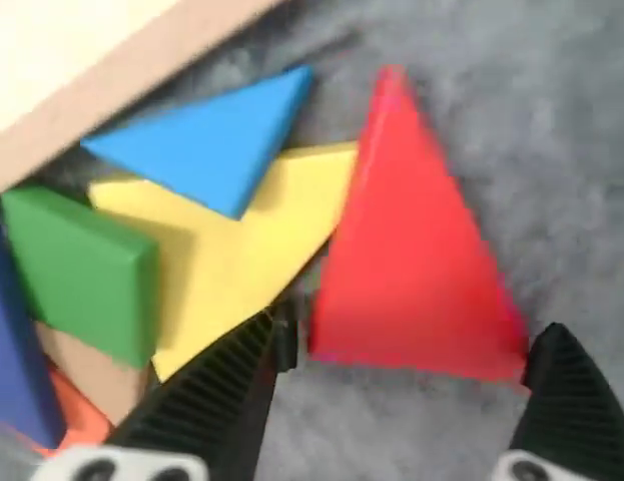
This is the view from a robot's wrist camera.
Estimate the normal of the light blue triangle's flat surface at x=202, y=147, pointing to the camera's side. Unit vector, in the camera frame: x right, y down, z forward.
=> (-0.03, -0.06, -1.00)
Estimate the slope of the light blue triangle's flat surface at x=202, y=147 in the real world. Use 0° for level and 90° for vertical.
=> 30°
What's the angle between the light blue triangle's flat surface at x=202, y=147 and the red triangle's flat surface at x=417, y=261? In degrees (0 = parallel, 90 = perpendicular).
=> 30°
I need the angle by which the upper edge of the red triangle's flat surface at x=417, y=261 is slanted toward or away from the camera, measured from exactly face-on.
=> 30° toward the camera
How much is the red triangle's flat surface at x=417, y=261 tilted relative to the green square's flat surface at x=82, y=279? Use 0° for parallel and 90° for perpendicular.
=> 18°
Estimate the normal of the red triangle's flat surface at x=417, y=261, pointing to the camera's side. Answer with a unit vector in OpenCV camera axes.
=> (0.03, 0.44, -0.90)
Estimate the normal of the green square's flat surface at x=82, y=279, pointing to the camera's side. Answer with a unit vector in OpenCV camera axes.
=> (-0.28, 0.45, -0.85)
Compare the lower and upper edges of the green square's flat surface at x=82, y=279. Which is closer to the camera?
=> the upper edge
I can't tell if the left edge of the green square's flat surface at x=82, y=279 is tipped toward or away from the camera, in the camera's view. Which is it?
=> away from the camera
